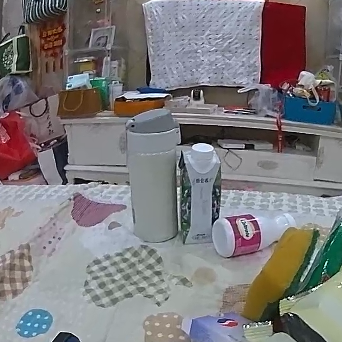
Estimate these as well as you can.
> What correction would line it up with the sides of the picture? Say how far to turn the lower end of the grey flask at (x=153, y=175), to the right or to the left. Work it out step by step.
Ends: lower (x=156, y=242); upper (x=151, y=108)
Result: Turn it left by 2 degrees
